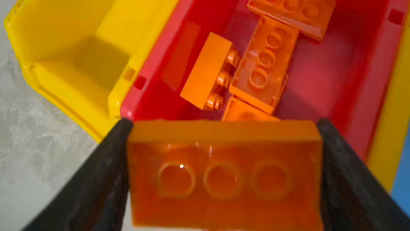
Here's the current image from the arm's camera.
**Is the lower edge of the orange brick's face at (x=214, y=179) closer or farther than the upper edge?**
farther

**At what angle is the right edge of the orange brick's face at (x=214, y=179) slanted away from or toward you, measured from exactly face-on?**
toward by 2 deg

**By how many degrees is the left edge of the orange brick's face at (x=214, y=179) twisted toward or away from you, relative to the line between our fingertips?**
away by 1 deg

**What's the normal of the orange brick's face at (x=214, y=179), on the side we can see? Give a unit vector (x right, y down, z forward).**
[-0.06, 0.44, -0.90]

